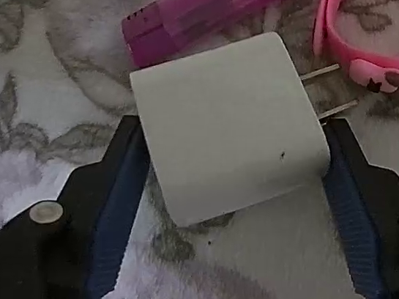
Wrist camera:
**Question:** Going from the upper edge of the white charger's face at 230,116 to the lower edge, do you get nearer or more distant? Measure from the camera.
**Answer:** nearer

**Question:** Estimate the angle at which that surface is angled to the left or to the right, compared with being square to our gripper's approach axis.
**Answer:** to the left by 9 degrees

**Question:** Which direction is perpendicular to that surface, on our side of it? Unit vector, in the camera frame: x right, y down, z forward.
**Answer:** x=-0.17, y=-0.14, z=-0.98

